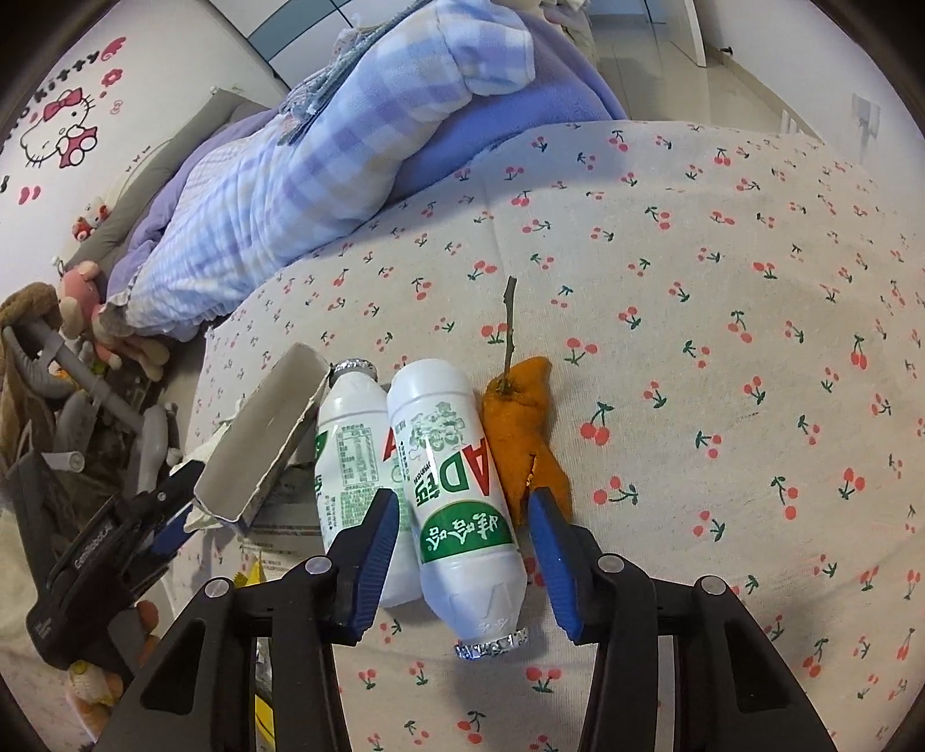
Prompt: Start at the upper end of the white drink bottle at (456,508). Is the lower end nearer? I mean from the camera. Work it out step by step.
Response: Ends: lower (491,655); upper (425,359)
Axis, upper to lower (right, down, forward): (0.21, 0.82, -0.54)
Result: yes

